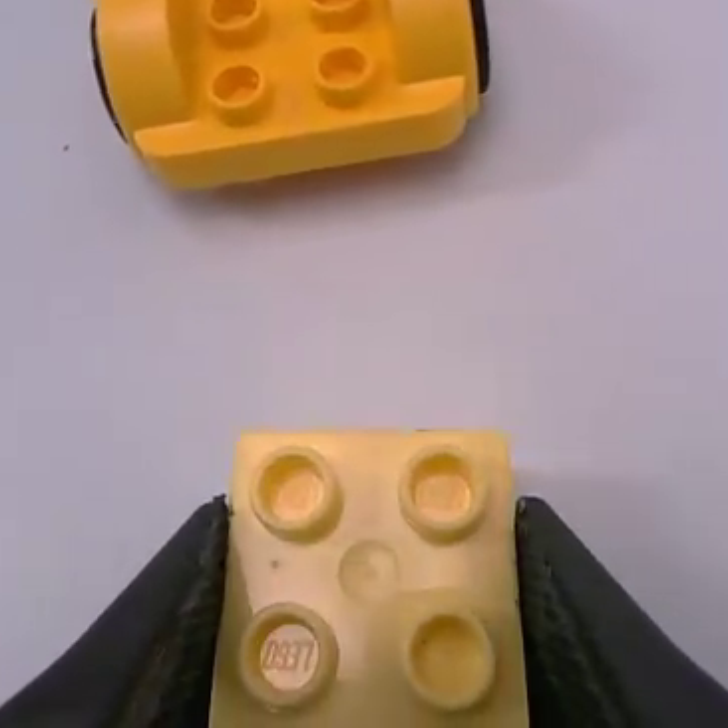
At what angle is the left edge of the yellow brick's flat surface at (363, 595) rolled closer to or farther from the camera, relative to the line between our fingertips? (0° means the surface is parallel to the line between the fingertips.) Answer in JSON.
{"direction": "farther", "degrees": 4}
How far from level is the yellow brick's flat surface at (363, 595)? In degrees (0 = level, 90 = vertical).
3 degrees.
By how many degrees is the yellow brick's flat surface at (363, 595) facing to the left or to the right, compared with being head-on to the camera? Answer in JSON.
{"direction": "left", "degrees": 5}
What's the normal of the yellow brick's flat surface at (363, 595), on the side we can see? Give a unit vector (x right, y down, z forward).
x=-0.09, y=-0.34, z=-0.93
